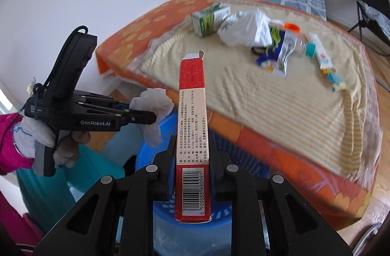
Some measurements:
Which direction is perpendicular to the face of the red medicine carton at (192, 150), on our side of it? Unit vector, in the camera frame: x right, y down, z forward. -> x=-0.08, y=-0.41, z=-0.91
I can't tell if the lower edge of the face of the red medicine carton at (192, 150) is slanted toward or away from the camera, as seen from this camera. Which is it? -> Toward.
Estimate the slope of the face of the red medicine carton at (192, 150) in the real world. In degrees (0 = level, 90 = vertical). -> 9 deg.
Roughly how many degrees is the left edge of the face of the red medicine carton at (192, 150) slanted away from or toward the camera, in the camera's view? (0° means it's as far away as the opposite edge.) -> Away by 5 deg.
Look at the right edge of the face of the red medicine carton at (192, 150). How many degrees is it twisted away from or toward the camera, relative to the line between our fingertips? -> Toward by 6 deg.
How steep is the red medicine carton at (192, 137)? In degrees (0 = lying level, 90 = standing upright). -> 2 deg.
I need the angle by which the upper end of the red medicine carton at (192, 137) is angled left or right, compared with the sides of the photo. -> 0 deg.
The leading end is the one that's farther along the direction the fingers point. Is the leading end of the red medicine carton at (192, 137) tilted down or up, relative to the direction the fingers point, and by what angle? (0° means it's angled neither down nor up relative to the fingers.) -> Up by 40 deg.
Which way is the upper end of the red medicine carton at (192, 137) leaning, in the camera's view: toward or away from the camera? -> Away.
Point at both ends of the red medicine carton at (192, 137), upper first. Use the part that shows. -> (191, 50) and (192, 223)
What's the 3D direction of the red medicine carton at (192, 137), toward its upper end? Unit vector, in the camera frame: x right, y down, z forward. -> x=-0.01, y=-0.91, z=0.42
